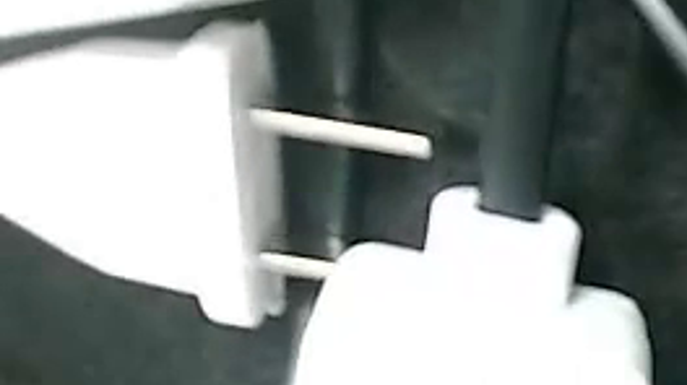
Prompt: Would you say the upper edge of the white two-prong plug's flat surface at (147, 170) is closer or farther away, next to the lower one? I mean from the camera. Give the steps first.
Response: Normal (right, down, forward): x=-0.36, y=0.29, z=-0.89
Result: Closer.

